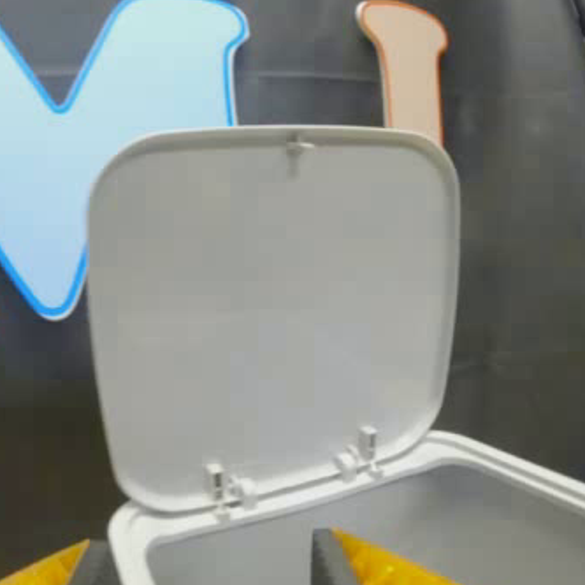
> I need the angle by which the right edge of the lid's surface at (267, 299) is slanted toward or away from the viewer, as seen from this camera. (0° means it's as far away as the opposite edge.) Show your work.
Normal (right, down, forward): (0.48, 0.18, -0.86)
Result: 27 degrees away from the viewer
